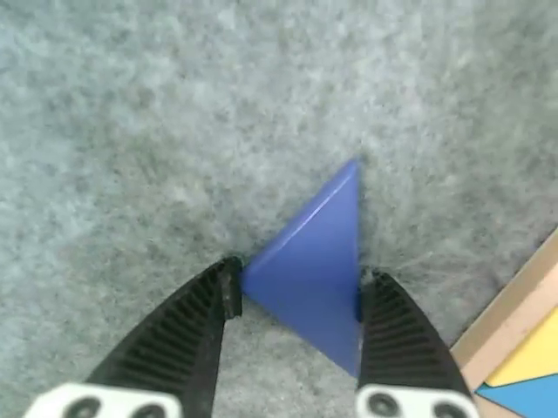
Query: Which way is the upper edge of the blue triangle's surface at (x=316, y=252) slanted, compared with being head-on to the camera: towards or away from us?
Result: Towards us.
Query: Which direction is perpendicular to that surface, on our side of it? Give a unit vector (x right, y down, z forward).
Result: (0.00, 0.29, -0.96)
